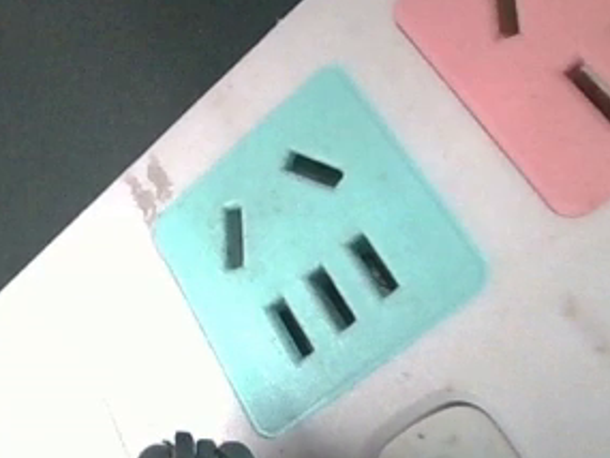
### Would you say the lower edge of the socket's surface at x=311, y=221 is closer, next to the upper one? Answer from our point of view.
yes

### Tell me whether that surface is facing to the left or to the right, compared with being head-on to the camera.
to the left

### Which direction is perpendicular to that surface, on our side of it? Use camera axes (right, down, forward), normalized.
x=-0.47, y=-0.18, z=-0.86

